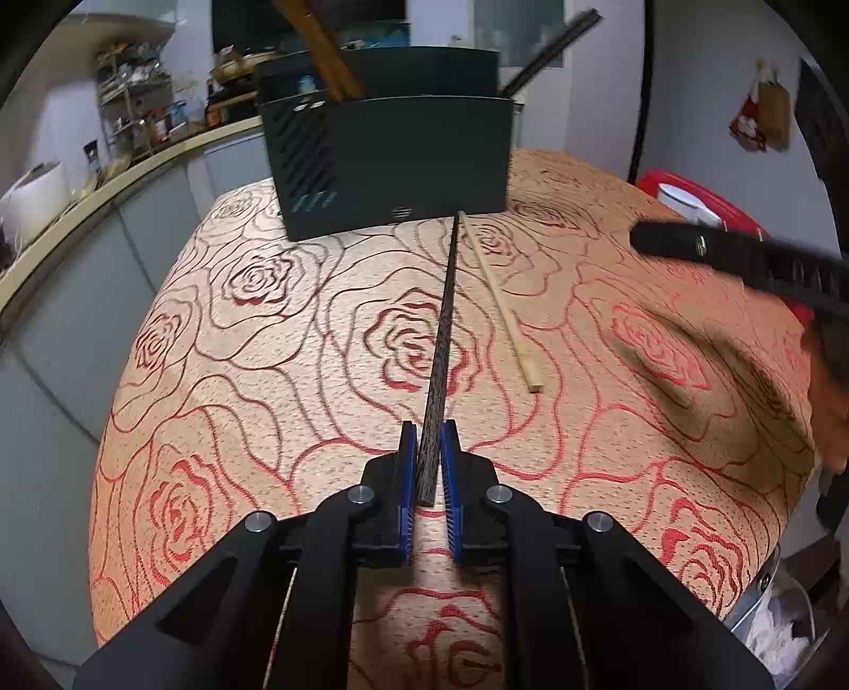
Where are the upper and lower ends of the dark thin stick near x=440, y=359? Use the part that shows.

x=456, y=212 and x=422, y=505

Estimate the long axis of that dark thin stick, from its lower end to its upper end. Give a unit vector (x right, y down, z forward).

[0.12, -0.71, 0.70]

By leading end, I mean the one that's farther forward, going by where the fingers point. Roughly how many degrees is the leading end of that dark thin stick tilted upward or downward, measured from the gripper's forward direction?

Up by 32°

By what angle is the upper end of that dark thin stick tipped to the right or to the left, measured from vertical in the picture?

Right by 7°

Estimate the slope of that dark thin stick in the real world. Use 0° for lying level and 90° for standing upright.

0°

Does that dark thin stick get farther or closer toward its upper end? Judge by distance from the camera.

Farther

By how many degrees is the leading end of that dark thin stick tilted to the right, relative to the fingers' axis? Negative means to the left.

8

